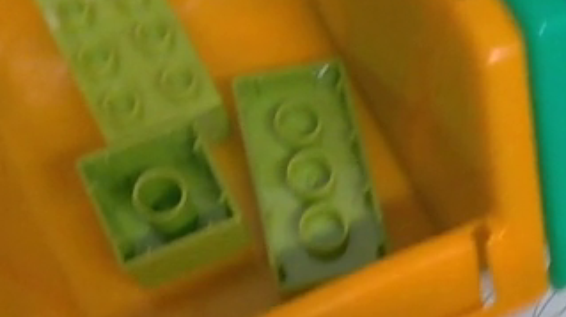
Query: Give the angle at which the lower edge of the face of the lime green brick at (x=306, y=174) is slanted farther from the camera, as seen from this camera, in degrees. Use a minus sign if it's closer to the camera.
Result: -24
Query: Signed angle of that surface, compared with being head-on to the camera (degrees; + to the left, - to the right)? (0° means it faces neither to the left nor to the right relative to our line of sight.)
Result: 2
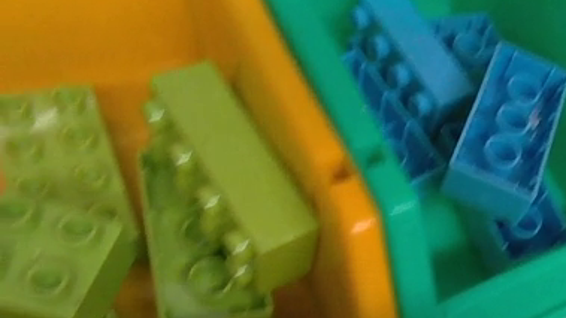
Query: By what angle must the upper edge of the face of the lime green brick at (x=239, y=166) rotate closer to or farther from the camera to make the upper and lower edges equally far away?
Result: turn it 32 deg closer to the camera
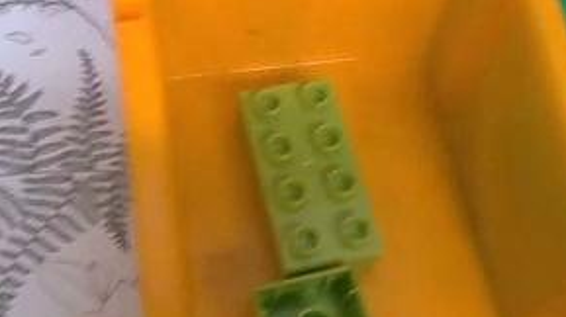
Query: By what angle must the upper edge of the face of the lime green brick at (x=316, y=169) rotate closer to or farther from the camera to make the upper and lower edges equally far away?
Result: turn it 25 deg closer to the camera
